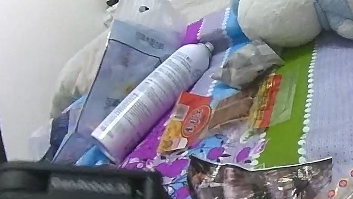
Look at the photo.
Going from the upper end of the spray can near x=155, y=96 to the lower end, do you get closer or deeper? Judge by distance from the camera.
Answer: closer
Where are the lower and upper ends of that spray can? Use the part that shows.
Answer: x=104, y=154 and x=211, y=42
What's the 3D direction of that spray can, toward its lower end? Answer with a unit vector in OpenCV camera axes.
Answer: x=-0.64, y=0.66, z=-0.40
